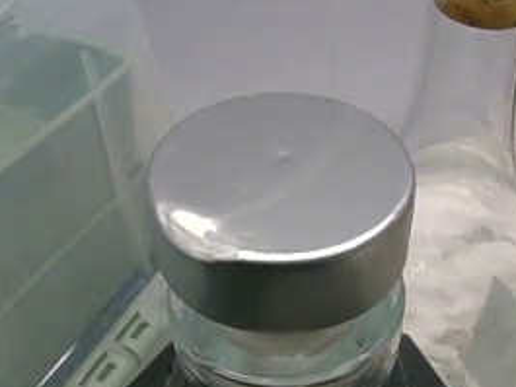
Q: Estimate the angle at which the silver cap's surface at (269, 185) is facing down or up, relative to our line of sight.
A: 48° up.
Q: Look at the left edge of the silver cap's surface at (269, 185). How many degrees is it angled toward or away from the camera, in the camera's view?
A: 4° away from the camera.
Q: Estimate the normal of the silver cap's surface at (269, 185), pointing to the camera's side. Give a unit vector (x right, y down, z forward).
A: (-0.05, -0.73, -0.68)
